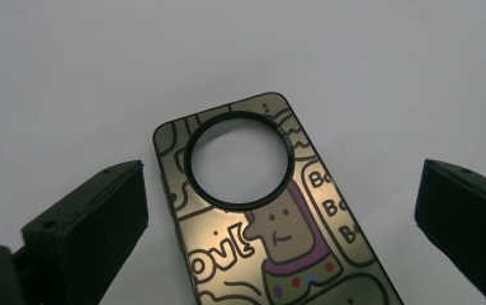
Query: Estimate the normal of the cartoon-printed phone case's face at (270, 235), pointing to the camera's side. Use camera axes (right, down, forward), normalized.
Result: x=-0.03, y=-0.48, z=-0.88
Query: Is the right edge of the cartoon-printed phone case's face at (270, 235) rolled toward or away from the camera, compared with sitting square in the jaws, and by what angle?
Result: 0°
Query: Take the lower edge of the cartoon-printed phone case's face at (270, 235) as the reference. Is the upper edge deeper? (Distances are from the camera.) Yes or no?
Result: yes
